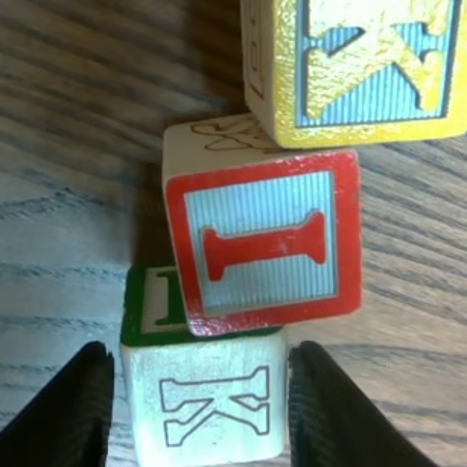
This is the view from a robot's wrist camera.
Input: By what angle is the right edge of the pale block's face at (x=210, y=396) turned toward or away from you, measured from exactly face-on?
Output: 7° away
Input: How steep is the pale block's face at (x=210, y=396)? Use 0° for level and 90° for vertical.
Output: 9°
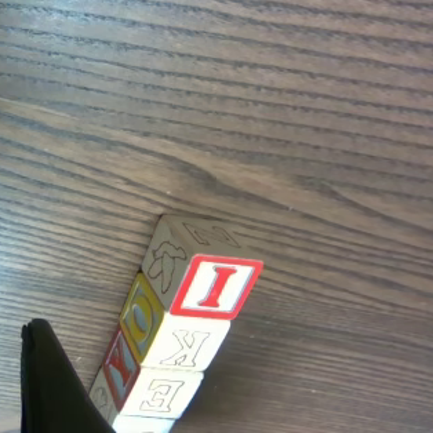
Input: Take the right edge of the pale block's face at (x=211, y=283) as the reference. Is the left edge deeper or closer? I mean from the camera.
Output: closer
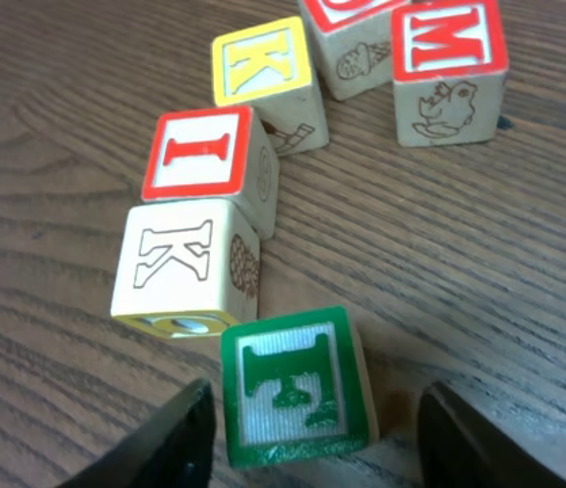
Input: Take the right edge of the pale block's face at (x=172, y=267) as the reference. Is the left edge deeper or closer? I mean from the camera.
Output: deeper
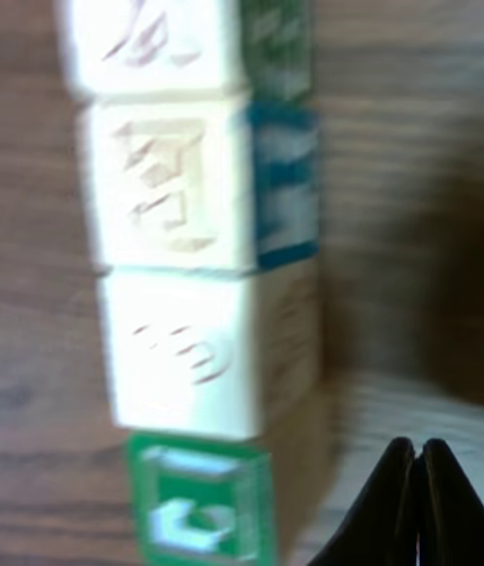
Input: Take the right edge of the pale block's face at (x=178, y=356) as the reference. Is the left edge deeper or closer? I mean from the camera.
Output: deeper
